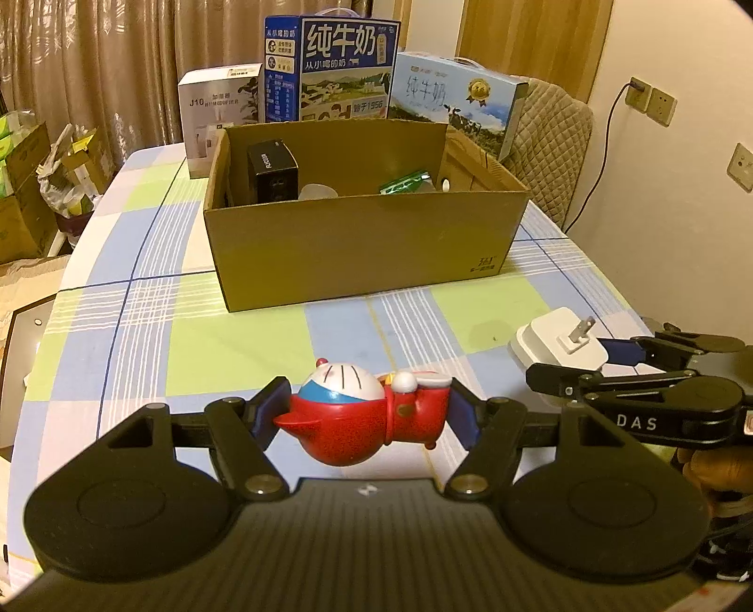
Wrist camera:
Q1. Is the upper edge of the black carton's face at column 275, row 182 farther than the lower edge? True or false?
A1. false

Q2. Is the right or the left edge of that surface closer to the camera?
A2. left

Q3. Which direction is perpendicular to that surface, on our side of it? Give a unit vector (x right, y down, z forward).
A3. [0.38, 0.69, -0.62]

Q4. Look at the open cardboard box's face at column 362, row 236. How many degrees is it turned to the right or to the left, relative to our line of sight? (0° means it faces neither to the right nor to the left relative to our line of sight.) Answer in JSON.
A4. {"direction": "right", "degrees": 19}

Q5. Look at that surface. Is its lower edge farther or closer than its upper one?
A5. farther

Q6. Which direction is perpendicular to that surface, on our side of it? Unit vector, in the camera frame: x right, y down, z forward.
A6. [0.29, 0.74, -0.61]

